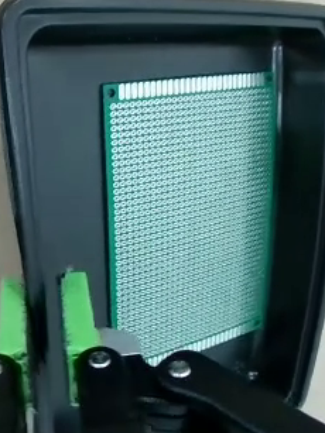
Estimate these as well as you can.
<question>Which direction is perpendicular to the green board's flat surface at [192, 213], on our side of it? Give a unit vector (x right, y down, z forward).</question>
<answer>(0.50, 0.26, -0.83)</answer>
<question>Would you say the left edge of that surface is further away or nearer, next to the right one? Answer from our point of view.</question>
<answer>nearer</answer>
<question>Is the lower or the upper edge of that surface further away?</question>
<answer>the lower edge</answer>
